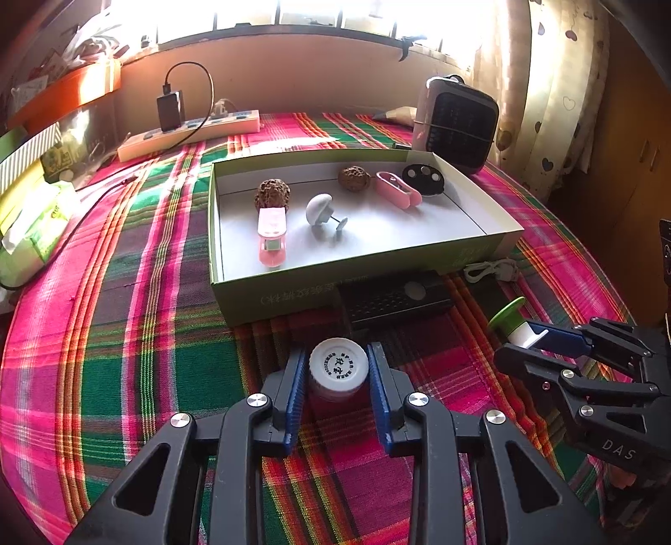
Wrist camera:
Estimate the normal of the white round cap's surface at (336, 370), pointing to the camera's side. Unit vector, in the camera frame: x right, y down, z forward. (0.05, -0.56, -0.83)
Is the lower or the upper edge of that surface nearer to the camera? lower
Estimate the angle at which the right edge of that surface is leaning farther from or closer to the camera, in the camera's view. 3° farther
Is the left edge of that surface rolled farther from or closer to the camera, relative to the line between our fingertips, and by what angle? 2° closer
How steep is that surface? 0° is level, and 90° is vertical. 9°
